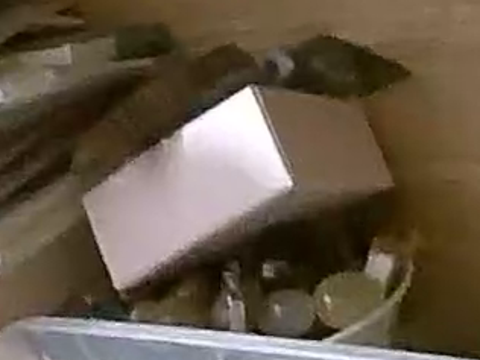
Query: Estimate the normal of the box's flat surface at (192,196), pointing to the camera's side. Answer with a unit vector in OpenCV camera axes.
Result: x=-0.50, y=0.08, z=-0.86
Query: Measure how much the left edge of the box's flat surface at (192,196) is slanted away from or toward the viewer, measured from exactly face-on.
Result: 33° away.
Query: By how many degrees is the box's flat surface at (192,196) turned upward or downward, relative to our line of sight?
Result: 7° down.
